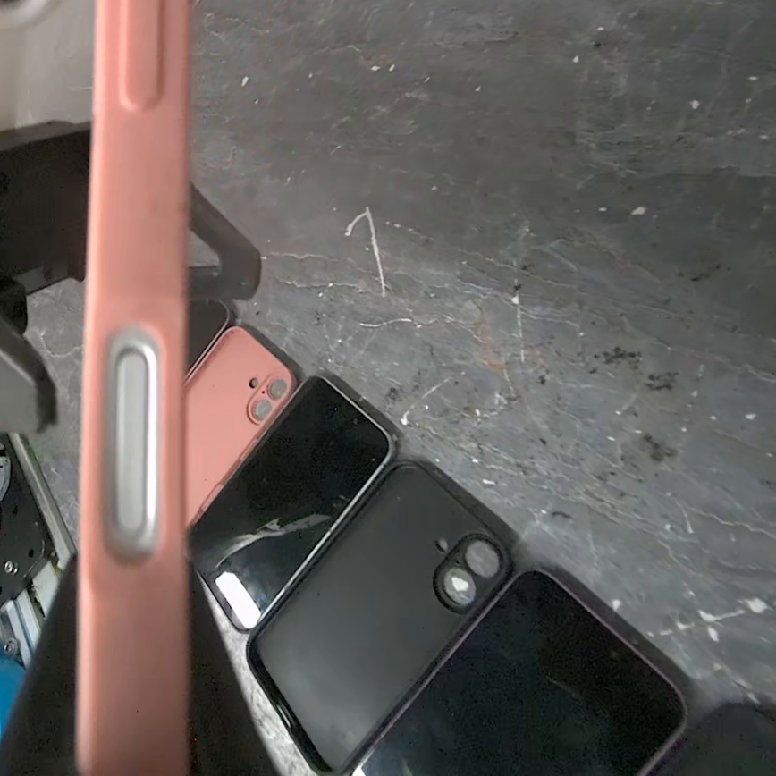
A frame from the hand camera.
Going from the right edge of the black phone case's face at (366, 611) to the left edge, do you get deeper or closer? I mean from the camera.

Deeper.

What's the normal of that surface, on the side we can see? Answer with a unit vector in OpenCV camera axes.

[-0.27, -0.29, -0.92]

